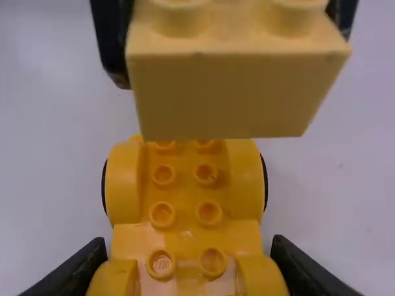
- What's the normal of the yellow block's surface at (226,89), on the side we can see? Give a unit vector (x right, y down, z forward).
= x=0.05, y=0.76, z=-0.64
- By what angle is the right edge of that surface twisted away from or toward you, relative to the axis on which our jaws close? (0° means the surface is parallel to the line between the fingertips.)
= Away by 1 degree.
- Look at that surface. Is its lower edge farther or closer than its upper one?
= Farther.
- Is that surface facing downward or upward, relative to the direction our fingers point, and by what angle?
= Down by 26 degrees.
